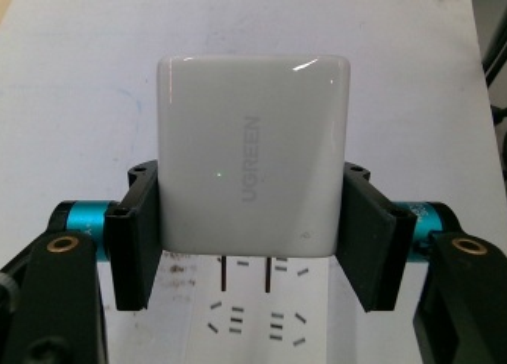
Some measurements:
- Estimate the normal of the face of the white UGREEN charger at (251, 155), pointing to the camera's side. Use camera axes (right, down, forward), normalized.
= [0.04, 0.17, -0.98]
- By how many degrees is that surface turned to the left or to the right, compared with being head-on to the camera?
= Right by 2 degrees
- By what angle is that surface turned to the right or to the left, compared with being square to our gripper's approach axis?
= Left by 4 degrees
